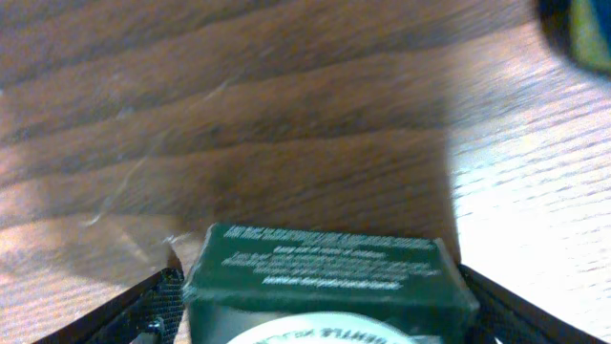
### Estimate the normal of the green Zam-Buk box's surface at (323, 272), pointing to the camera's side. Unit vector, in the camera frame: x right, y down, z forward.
[0.07, -0.91, -0.40]

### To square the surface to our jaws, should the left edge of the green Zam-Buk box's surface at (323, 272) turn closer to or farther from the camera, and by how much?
Turn it 3 degrees farther from the camera.

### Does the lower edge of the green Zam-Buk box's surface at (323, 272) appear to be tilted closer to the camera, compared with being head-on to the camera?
Yes.

